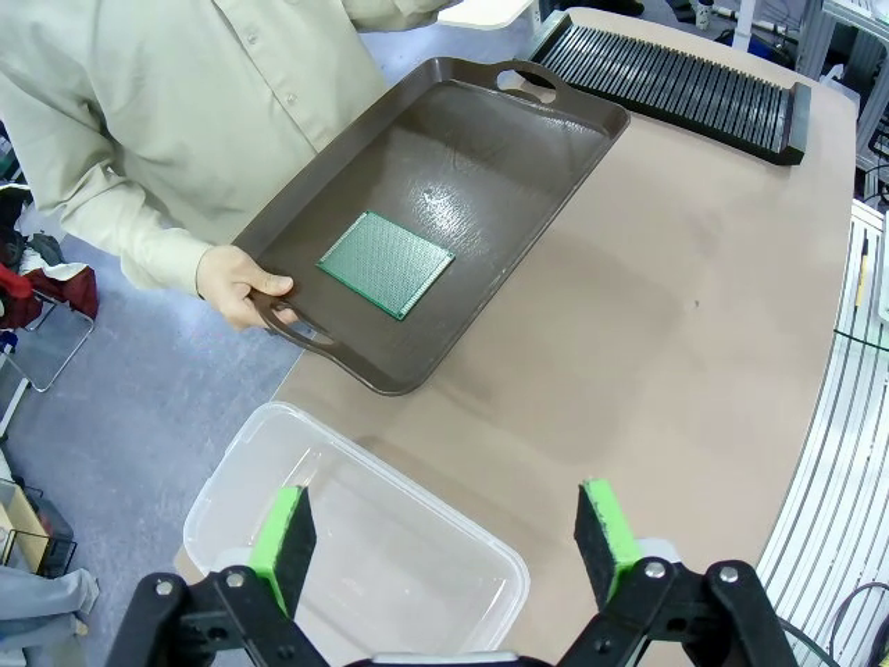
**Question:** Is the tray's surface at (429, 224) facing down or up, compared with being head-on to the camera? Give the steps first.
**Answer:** Normal (right, down, forward): x=-0.23, y=-0.41, z=-0.88
Result: Up

